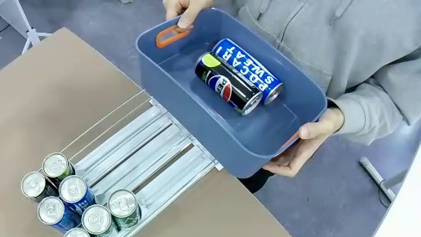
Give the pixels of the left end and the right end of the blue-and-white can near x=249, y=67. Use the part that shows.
x=216, y=43 and x=280, y=93

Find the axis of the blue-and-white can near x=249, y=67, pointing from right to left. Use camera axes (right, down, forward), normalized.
(-0.71, -0.65, 0.28)

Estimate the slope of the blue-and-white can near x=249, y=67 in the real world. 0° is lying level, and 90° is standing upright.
2°.

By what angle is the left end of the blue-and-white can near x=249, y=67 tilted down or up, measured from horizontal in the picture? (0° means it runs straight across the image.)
Up by 39°.

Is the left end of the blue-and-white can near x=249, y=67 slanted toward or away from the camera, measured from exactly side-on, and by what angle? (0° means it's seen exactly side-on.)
Away from the camera by 17°.

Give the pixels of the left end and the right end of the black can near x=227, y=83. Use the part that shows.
x=198, y=59 and x=255, y=107

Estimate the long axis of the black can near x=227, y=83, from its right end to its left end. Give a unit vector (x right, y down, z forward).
(-0.70, -0.65, 0.29)

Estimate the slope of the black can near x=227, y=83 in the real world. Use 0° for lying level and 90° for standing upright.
2°.

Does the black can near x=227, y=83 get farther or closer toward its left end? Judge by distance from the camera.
Farther.

